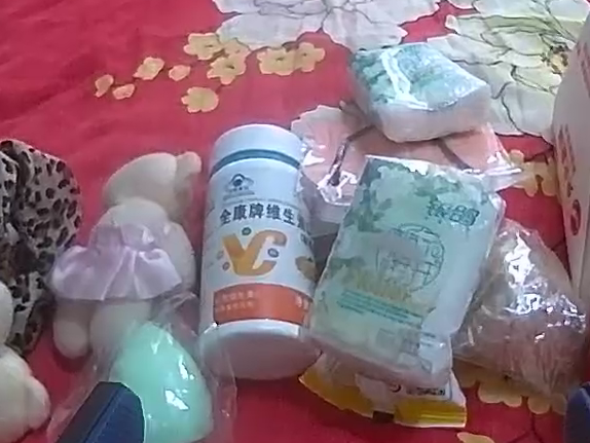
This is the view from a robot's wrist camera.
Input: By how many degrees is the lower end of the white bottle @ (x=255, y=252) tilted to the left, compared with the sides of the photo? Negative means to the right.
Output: 2
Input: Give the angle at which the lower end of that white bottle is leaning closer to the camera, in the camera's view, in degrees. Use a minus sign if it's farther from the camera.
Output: 34
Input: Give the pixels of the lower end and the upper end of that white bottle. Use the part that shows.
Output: (x=252, y=379) and (x=261, y=124)
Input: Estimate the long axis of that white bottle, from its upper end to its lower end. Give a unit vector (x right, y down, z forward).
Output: x=0.00, y=0.82, z=-0.57
